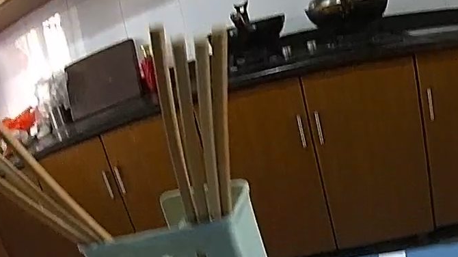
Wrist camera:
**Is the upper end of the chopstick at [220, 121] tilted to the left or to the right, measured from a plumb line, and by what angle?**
to the right by 11°

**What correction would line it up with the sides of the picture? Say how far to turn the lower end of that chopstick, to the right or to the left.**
turn it to the left by 2°

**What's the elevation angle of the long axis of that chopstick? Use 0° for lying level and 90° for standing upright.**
61°

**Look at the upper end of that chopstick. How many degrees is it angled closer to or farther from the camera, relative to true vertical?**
closer to the camera by 27°

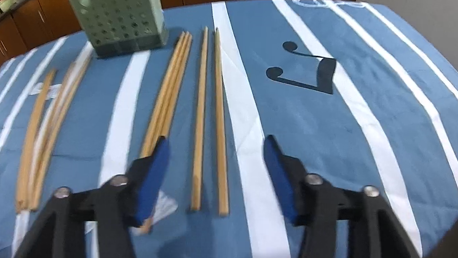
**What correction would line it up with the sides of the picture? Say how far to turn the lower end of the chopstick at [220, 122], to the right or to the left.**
turn it to the left by 2°

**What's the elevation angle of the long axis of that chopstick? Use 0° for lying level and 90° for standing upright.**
1°

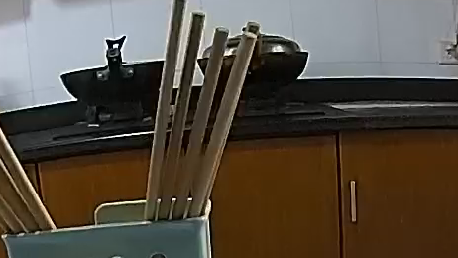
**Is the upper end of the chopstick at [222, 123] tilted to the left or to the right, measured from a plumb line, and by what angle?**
to the right by 20°

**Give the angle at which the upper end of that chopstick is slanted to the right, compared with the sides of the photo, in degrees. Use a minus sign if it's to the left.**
17

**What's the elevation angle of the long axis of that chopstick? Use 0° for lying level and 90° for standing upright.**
61°

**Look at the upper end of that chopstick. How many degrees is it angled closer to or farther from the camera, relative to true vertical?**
closer to the camera by 23°

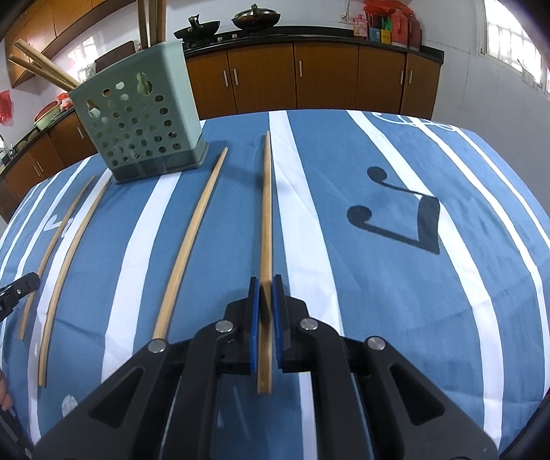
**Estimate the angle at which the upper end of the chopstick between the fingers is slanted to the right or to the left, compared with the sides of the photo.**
0°

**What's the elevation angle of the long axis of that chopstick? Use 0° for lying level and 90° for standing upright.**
0°

